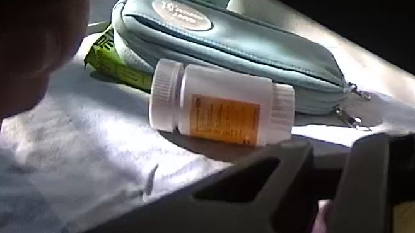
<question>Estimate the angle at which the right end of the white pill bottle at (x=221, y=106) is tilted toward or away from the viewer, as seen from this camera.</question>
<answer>3° away from the viewer</answer>
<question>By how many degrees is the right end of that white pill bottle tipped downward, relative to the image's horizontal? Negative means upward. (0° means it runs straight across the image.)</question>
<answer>11</answer>
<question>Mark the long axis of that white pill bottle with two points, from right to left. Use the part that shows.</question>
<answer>(x=293, y=119) and (x=151, y=90)</answer>
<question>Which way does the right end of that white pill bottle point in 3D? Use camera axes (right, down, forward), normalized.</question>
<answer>(0.99, 0.16, 0.02)</answer>
